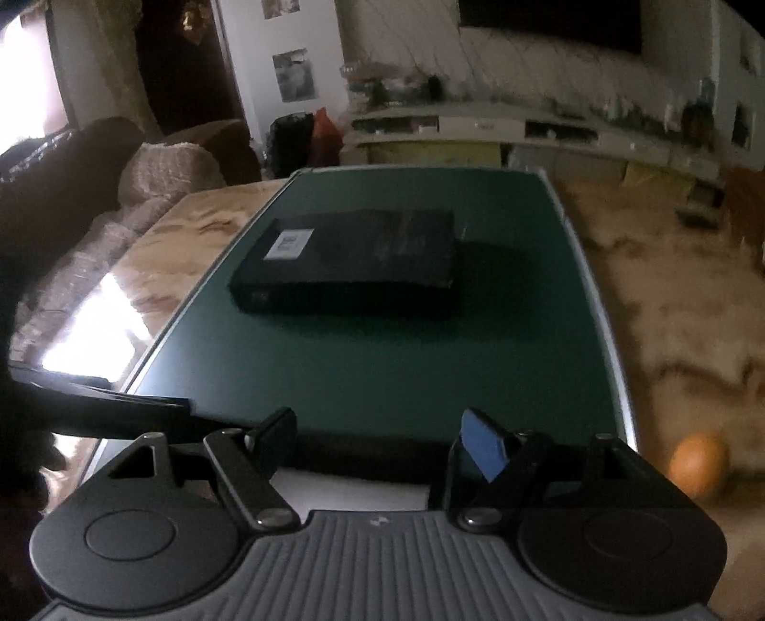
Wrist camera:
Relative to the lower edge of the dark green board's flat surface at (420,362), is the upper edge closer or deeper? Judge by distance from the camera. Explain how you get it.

Normal (right, down, forward): (-0.11, -0.72, -0.68)
Result: deeper

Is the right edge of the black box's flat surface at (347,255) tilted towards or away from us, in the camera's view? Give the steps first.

Normal (right, down, forward): (-0.11, -0.72, -0.69)
Result: towards us

